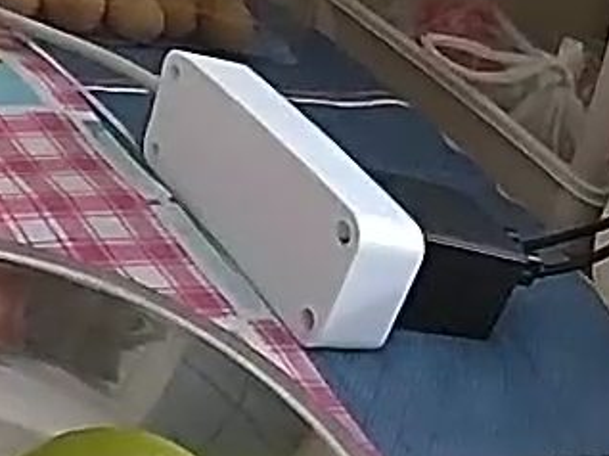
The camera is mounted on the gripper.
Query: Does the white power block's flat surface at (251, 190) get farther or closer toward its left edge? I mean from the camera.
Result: farther
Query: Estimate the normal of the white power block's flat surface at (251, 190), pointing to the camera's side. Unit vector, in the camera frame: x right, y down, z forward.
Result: [-0.75, -0.09, -0.66]
